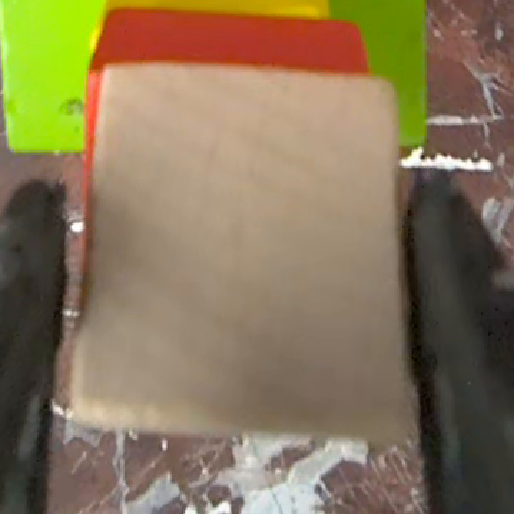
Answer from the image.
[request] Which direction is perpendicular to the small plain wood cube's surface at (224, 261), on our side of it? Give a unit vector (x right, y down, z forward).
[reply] [0.04, 0.00, -1.00]
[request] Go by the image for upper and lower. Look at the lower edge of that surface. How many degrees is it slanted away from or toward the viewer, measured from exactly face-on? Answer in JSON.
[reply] {"direction": "none", "degrees": 0}
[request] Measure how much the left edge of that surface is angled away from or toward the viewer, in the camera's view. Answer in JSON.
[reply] {"direction": "toward", "degrees": 1}
